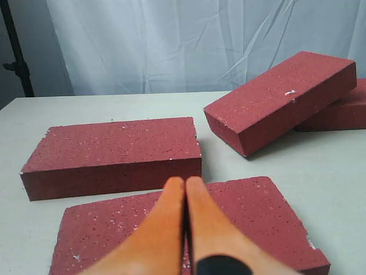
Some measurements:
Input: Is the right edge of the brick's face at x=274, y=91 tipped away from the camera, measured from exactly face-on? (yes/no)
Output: No.
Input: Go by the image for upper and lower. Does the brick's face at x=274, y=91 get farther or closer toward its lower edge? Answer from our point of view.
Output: Closer.
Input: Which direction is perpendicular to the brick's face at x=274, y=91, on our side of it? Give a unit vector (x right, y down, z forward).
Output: x=-0.35, y=-0.77, z=-0.53
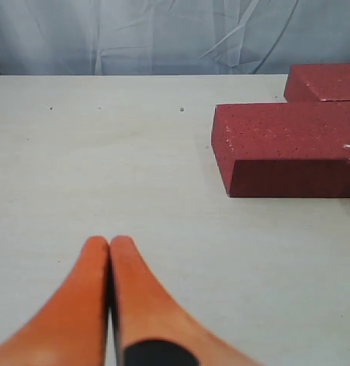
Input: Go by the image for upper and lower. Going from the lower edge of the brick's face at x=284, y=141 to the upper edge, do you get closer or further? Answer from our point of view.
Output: Further.
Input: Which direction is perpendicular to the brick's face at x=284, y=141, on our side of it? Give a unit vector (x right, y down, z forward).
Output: x=0.07, y=-0.78, z=-0.62
